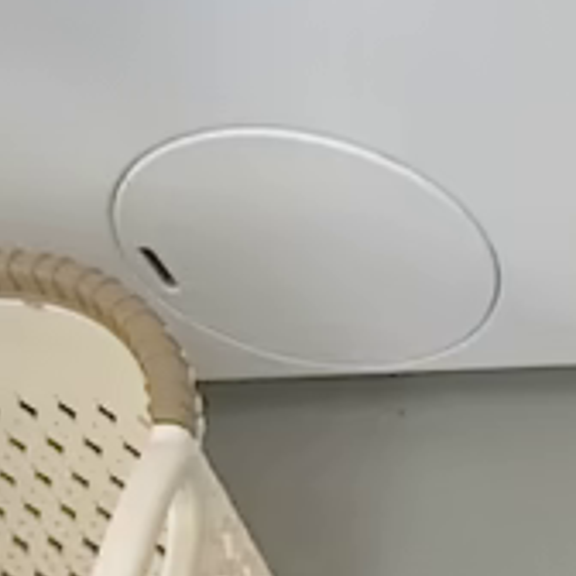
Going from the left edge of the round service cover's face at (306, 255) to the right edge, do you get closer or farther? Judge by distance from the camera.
closer
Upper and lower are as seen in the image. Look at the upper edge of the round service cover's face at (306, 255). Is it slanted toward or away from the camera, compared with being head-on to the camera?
toward the camera
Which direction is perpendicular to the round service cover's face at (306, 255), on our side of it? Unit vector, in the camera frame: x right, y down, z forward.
x=-0.21, y=0.82, z=-0.54
